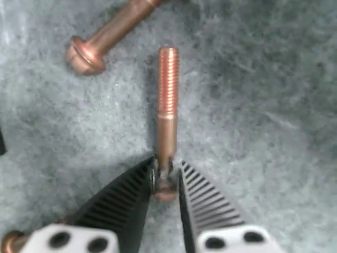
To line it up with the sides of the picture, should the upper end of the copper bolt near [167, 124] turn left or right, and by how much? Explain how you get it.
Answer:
Ends: upper [169, 47]; lower [164, 201]
Result: turn it 2° left
